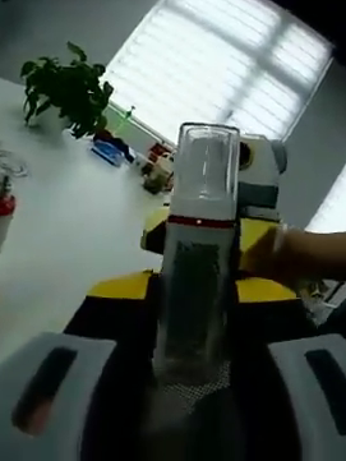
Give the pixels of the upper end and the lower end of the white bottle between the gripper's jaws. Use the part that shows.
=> (x=210, y=123) and (x=185, y=387)
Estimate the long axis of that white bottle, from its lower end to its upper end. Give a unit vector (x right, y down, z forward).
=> (0.10, -1.00, -0.01)
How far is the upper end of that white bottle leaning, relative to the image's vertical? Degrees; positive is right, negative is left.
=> 5
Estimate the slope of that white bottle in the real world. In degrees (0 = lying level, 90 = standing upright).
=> 56 degrees.
